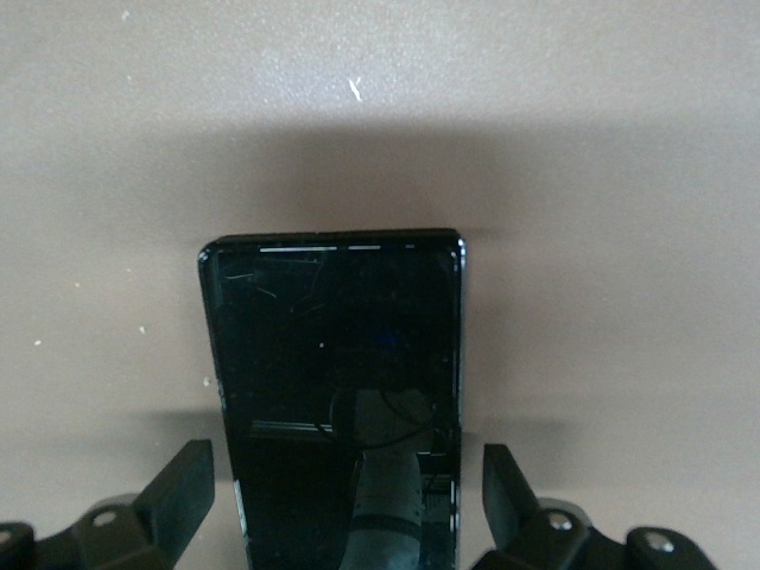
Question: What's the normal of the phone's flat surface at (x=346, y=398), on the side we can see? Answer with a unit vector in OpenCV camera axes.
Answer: x=-0.05, y=0.30, z=-0.95

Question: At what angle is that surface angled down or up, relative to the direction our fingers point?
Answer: down by 11°

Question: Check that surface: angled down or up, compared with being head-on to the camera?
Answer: down

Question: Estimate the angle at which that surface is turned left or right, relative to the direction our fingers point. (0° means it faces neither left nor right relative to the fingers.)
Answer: left by 3°

